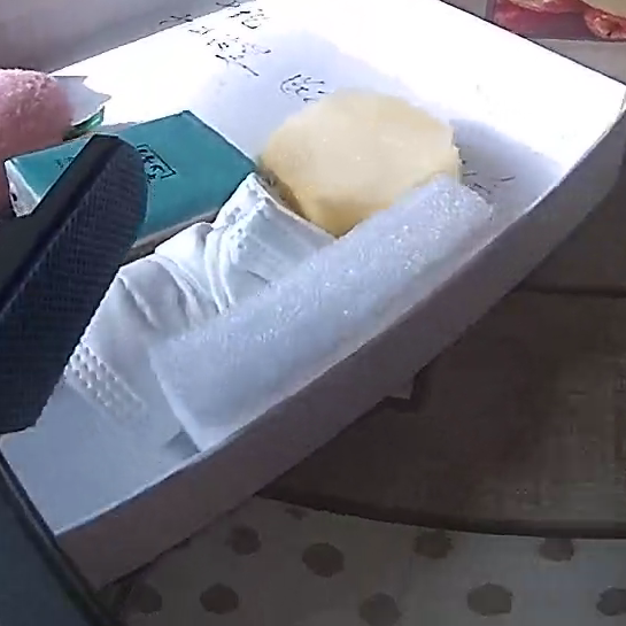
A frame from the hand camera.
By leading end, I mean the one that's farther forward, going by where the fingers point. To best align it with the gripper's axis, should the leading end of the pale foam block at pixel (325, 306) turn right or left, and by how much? Turn it left by 42°
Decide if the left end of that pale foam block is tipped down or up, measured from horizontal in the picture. Down
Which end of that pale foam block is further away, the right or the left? Right
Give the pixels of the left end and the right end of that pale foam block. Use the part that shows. (172, 414) and (474, 187)
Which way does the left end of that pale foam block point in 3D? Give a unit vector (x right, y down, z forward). [-0.75, 0.60, -0.28]
